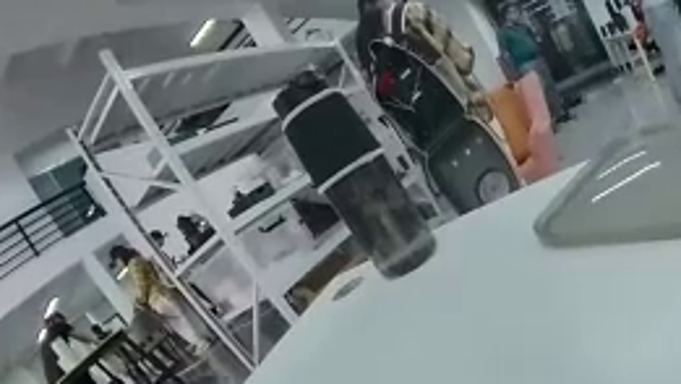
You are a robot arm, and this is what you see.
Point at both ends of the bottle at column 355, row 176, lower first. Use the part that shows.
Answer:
column 416, row 268 and column 291, row 79
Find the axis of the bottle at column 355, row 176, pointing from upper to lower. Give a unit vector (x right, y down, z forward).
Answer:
[0.56, 0.83, 0.01]
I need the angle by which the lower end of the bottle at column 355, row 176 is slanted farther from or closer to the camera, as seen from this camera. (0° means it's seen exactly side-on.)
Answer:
0 degrees.
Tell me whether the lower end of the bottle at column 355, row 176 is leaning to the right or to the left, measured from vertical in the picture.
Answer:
Right.
